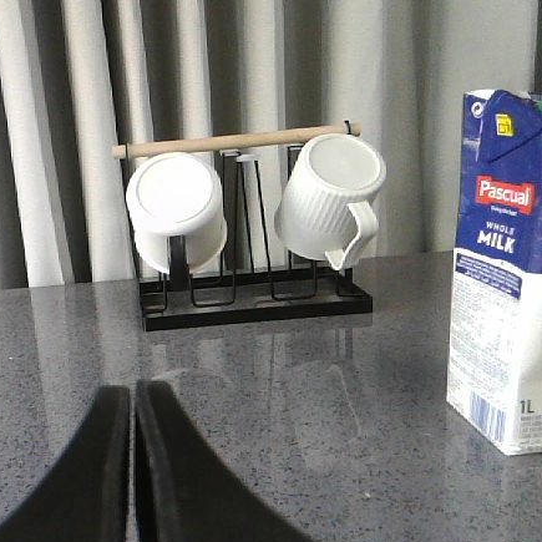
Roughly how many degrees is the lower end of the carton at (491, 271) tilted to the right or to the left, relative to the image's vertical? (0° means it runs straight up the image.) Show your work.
Ends: lower (486, 451); upper (496, 89)
Result: To the left by 2°
